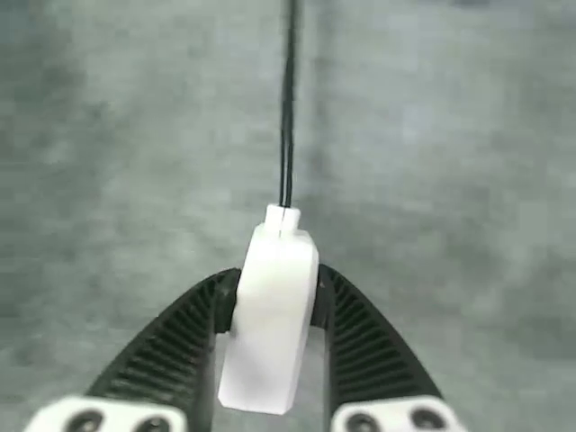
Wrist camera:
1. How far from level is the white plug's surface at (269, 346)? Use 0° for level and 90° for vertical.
6°
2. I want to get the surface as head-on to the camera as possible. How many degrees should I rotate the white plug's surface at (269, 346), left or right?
Turn it 6° right
